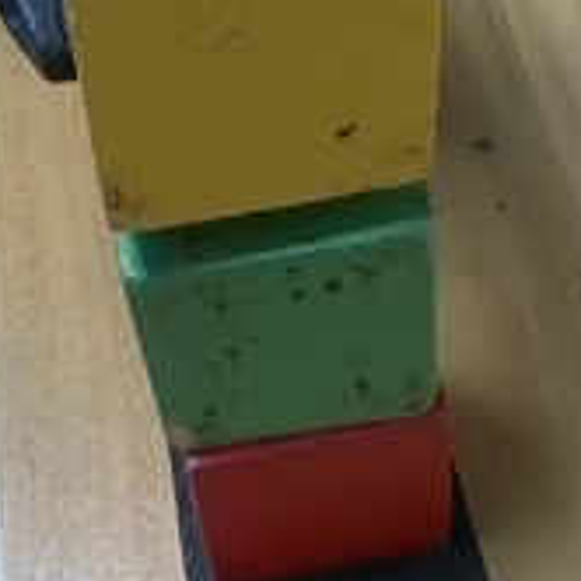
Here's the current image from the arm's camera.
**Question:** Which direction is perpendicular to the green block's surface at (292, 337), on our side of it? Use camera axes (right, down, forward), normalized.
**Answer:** x=0.18, y=0.73, z=-0.66

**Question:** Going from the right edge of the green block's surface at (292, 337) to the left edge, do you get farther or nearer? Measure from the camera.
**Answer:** Nearer

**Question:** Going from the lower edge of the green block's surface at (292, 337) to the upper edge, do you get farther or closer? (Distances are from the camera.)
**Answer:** Closer

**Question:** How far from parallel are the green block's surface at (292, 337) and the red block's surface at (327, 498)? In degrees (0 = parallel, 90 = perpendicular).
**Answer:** 4 deg

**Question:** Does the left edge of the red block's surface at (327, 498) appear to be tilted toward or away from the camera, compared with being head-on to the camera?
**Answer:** Toward

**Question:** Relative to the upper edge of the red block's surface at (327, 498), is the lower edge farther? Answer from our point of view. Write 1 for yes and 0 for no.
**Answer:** 1

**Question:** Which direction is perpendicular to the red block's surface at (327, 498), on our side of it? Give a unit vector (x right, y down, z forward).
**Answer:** x=0.22, y=0.70, z=-0.68

